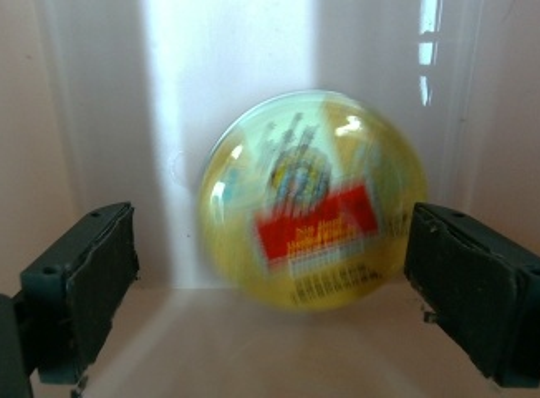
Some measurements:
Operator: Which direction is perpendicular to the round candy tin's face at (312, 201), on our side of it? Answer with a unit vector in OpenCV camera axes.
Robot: (0.03, 0.27, -0.96)
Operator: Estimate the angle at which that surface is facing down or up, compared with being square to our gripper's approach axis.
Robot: Up by 2°.
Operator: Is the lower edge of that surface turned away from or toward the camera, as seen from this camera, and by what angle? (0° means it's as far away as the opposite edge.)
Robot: Away from the camera by 16°.
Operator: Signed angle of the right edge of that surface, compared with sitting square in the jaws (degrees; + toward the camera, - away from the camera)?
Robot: 4
